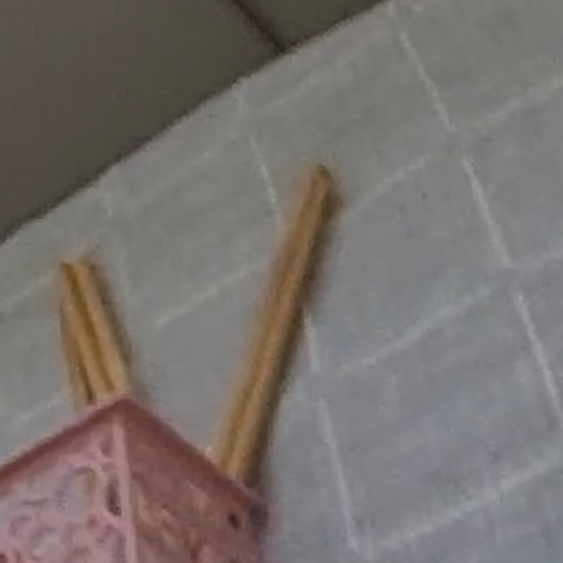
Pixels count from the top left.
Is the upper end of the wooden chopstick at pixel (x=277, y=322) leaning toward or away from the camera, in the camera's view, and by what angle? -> Away from the camera by 30°
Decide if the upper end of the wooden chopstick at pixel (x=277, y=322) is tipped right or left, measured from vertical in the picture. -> Right
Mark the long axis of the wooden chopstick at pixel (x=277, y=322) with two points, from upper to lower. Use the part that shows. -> (x=323, y=166) and (x=230, y=478)
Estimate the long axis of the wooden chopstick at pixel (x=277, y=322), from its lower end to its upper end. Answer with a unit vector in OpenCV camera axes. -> (0.24, -0.81, 0.53)
